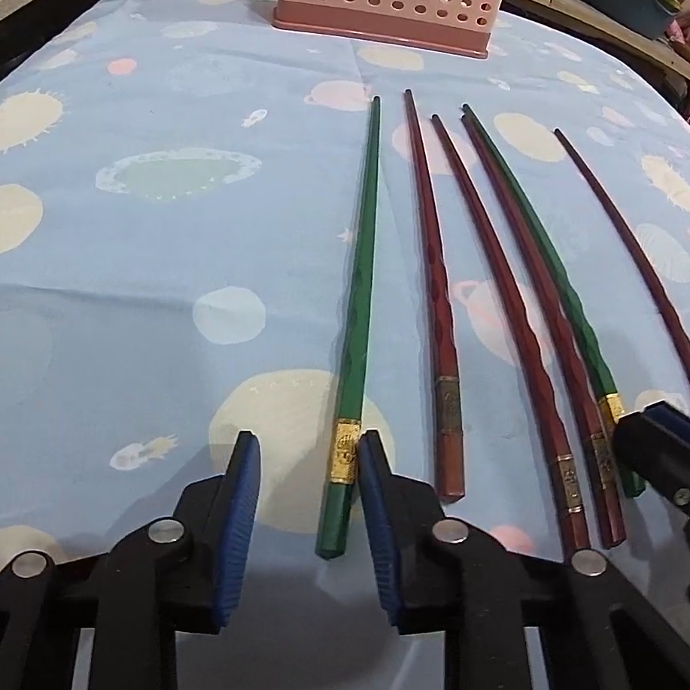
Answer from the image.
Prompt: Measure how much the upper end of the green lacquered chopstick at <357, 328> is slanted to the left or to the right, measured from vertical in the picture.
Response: to the right by 6°

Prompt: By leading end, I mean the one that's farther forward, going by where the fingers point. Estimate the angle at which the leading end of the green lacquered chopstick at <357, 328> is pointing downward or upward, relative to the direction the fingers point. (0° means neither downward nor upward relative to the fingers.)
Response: upward by 39°

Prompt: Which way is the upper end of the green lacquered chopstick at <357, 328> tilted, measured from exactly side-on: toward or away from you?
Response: away from me

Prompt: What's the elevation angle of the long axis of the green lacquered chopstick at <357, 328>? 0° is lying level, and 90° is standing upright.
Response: 0°

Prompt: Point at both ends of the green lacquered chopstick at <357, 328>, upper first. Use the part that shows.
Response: <375, 97> and <329, 559>

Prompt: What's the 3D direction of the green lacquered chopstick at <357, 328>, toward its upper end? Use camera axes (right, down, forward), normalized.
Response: [0.10, -0.83, 0.55]

